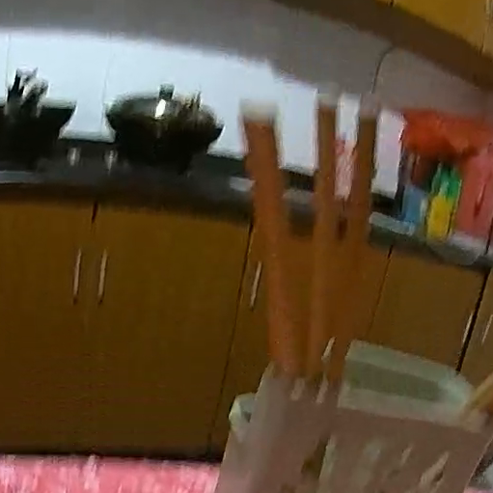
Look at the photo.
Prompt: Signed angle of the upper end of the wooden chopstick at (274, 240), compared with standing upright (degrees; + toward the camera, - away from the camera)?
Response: 28

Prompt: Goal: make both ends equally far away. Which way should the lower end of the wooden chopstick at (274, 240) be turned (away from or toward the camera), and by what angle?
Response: turn it toward the camera by 35 degrees

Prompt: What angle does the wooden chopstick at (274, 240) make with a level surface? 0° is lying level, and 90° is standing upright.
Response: 59 degrees

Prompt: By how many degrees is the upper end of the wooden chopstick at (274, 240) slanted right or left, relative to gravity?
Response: left by 16 degrees

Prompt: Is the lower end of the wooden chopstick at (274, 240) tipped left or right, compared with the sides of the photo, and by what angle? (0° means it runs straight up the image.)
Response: right by 7 degrees

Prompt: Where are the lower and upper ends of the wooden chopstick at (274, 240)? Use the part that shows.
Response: (285, 376) and (254, 105)

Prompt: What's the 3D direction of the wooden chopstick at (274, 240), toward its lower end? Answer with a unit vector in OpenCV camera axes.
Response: x=0.10, y=0.83, z=0.55

